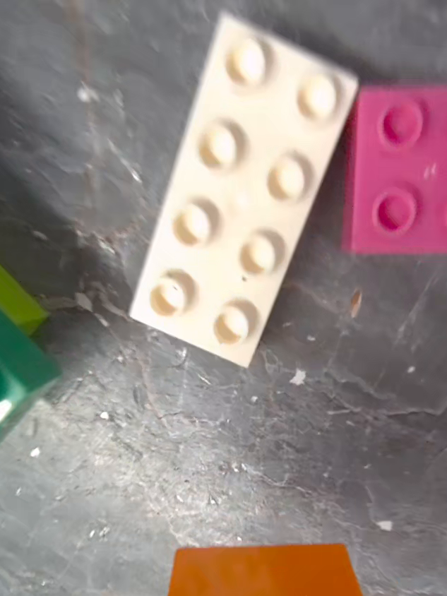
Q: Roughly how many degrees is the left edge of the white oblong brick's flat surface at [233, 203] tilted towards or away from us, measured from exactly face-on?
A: away by 3 deg
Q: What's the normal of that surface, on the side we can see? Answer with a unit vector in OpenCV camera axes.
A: (-0.08, 0.05, -1.00)
